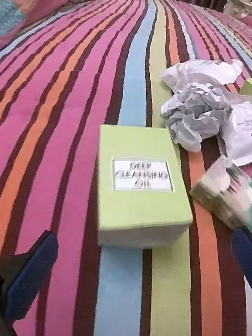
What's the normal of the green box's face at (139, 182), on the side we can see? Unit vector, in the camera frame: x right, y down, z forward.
x=0.12, y=-0.60, z=-0.79
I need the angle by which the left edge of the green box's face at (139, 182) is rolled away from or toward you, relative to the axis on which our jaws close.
toward by 10°
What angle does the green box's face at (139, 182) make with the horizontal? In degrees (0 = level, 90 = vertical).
1°
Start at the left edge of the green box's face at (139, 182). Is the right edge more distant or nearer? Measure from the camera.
more distant
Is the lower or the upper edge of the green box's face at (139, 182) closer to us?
lower
